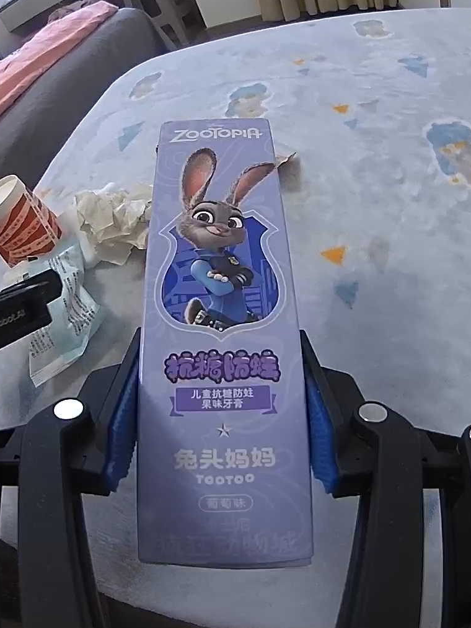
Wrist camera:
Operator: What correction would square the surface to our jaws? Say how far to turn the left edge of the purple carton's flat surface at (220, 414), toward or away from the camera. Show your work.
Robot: Normal (right, down, forward): (0.00, -0.39, -0.92)
Line between the fingertips: (1.00, 0.00, 0.04)
Result: Turn it 2° toward the camera
